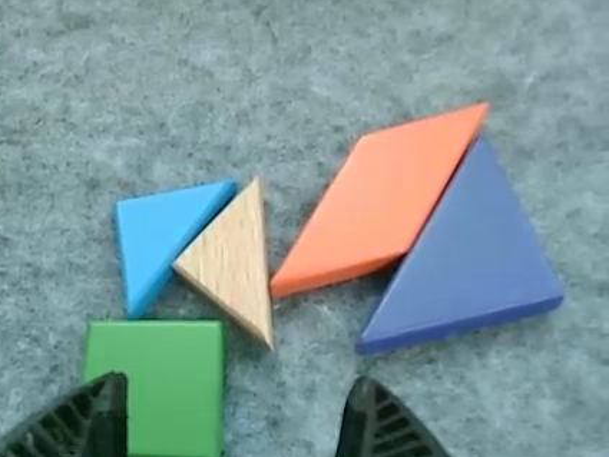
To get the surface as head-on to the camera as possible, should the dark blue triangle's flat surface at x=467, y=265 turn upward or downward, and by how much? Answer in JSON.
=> {"turn": "down", "degrees": 25}
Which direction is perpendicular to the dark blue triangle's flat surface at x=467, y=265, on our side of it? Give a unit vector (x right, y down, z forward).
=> (-0.03, -0.46, -0.89)
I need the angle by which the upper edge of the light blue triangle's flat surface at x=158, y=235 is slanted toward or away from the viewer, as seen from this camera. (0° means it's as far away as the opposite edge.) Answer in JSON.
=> {"direction": "away", "degrees": 26}
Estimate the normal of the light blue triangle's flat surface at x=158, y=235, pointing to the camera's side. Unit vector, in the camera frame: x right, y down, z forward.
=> (0.03, -0.44, -0.90)
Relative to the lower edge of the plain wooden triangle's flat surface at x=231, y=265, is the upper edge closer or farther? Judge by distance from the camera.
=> farther
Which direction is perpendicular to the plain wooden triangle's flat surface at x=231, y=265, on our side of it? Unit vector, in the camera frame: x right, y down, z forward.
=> (-0.04, -0.46, -0.89)
